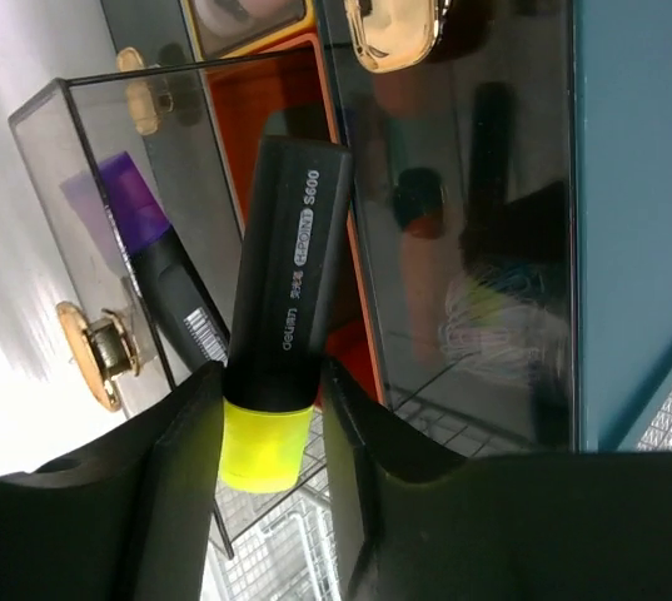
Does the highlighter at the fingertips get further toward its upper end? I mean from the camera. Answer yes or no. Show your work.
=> Ends: upper x=306, y=139; lower x=258, y=492
Axis, lower to upper (right, down, forward): x=0.16, y=-0.94, z=-0.29
Result: No
